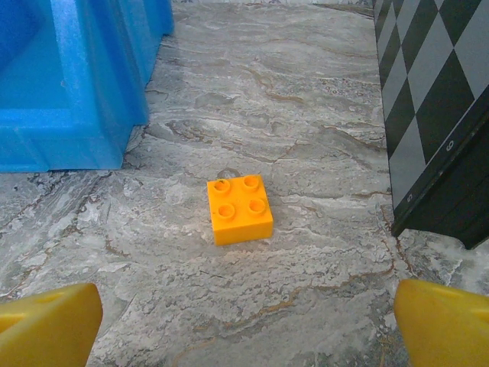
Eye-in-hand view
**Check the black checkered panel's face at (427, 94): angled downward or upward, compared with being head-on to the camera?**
upward

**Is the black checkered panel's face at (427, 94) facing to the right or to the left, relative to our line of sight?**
to the left

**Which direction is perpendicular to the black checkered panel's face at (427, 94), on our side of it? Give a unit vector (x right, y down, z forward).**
(-0.98, -0.18, 0.13)

